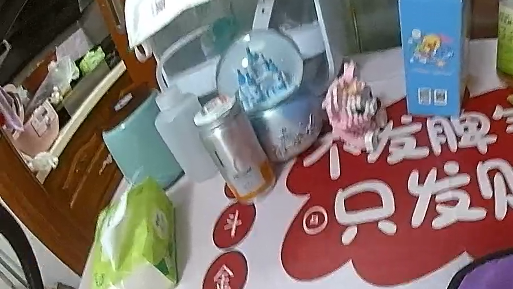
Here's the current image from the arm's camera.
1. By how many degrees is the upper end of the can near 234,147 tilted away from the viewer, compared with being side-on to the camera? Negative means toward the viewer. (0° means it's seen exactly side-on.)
-22
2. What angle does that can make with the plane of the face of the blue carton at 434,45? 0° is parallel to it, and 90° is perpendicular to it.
6°.
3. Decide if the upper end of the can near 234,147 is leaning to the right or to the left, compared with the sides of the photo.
To the left.
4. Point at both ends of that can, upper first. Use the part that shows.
211,99 and 259,195
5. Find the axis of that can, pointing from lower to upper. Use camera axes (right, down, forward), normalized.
[-0.42, -0.81, -0.39]
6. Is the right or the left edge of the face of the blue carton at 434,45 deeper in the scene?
The left edge.
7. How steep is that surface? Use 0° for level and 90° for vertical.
89°.
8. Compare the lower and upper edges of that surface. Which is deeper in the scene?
The lower edge.
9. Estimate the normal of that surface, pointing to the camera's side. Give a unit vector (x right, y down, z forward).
[-0.45, 0.66, -0.60]
